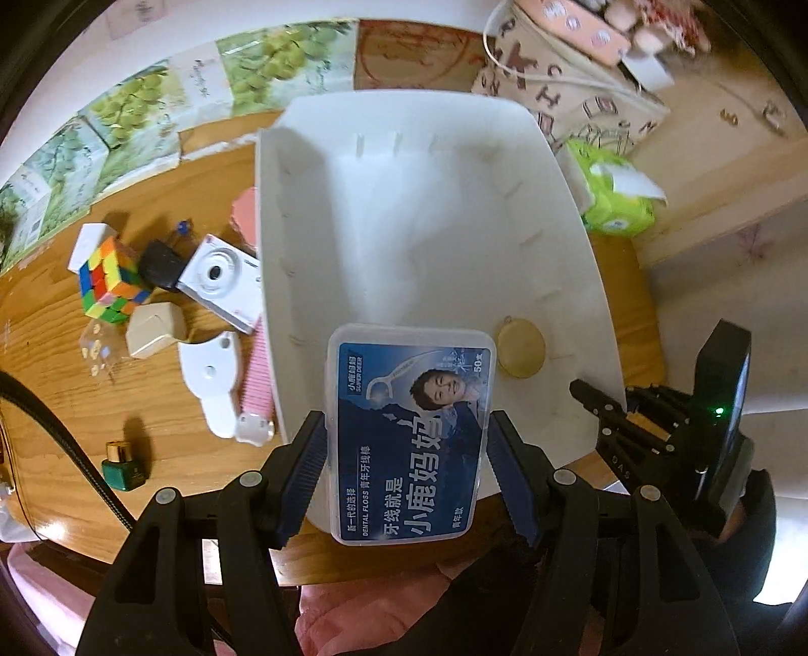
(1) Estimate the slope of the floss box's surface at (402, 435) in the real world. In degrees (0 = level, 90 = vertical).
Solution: 9°
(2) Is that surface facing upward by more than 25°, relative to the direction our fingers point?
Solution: no
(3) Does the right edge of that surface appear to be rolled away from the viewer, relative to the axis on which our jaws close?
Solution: yes
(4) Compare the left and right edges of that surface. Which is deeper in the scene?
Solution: right
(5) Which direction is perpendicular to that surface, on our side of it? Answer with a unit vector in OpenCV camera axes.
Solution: x=0.17, y=0.00, z=-0.99
